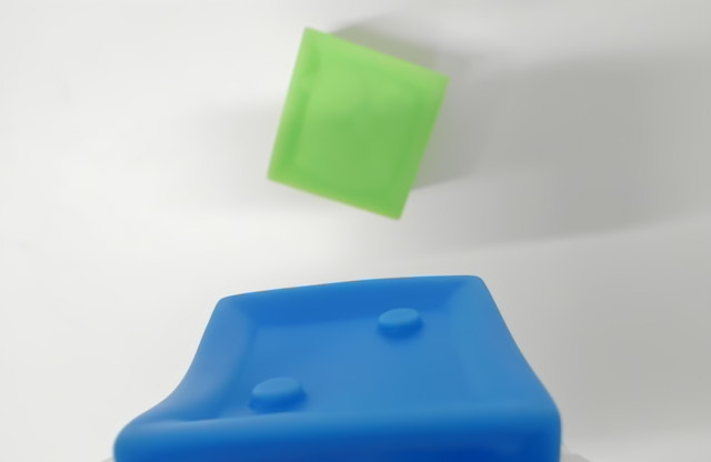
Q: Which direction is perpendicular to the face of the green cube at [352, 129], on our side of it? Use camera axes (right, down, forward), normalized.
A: [-0.01, 0.26, -0.97]
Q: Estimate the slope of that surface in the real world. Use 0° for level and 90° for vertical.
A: 2 degrees.
